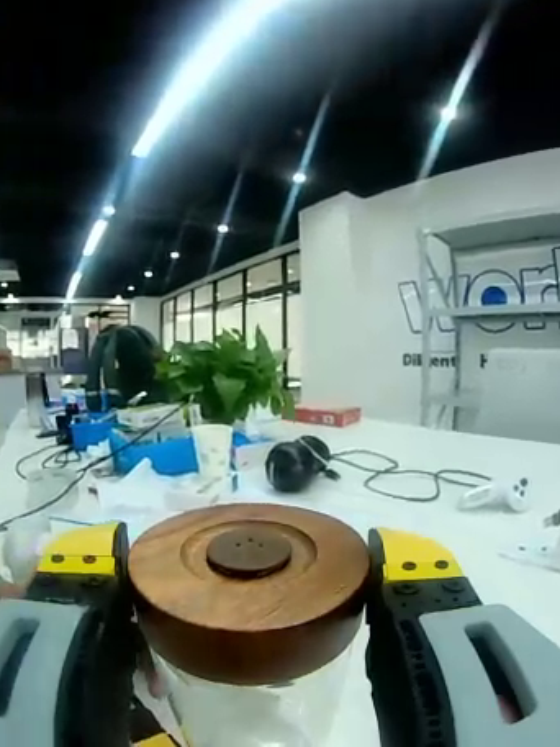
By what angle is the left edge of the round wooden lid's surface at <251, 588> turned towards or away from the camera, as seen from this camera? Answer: 1° towards
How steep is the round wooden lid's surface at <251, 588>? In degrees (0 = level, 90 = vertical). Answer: 4°
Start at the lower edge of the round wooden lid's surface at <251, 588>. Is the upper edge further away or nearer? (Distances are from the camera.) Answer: Further away
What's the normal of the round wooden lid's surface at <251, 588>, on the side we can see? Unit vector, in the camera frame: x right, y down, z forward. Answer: (0.02, -0.99, -0.13)
